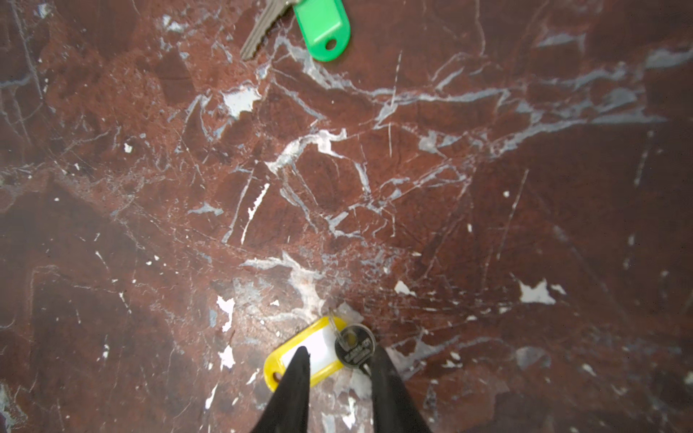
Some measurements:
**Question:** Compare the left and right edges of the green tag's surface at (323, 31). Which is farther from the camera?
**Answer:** The left edge.

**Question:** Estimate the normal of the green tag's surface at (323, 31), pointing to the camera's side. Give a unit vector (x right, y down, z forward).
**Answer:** x=-0.25, y=0.07, z=-0.97

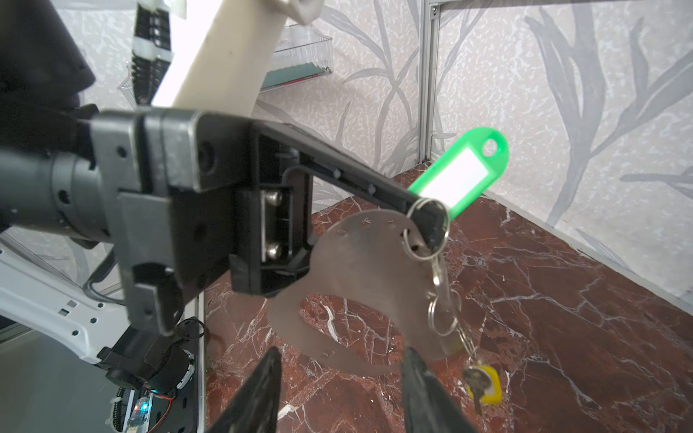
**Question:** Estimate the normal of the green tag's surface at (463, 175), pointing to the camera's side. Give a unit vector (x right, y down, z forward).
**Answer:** x=-0.15, y=0.22, z=-0.96

